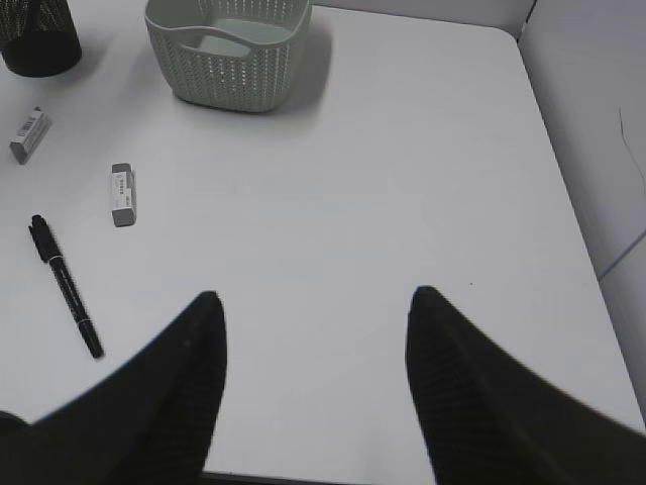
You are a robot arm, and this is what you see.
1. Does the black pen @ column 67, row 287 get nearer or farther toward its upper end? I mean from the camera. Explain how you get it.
Ends: upper column 33, row 216; lower column 100, row 357
Axis, lower to upper (right, down, forward): x=-0.58, y=-0.68, z=0.44
Result: Farther
